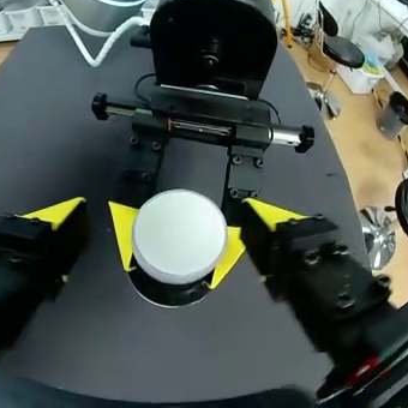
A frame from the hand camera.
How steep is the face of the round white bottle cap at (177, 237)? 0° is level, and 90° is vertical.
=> 1 degree
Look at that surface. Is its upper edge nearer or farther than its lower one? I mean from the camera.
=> farther
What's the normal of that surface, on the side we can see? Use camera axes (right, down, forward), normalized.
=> x=0.12, y=-0.37, z=-0.92
